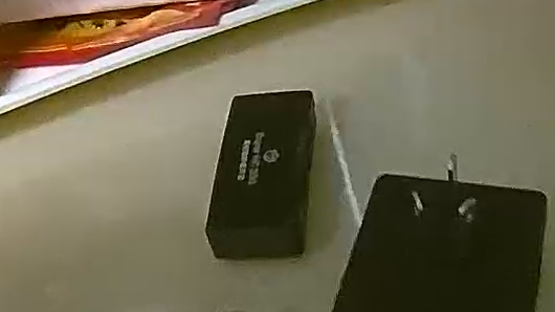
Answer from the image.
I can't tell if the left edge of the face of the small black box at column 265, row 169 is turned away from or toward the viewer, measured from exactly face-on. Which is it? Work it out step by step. Normal (right, down, forward): [-0.21, -0.65, -0.73]
Result: Away from the viewer
